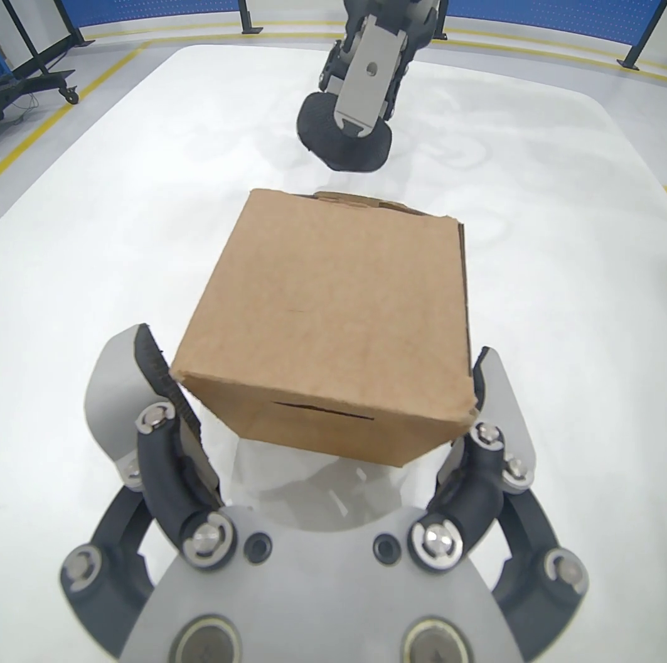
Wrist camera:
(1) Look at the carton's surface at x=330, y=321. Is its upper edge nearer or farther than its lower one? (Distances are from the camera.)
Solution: farther
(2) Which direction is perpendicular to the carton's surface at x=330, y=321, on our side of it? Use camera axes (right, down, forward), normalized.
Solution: (0.04, -0.55, -0.84)
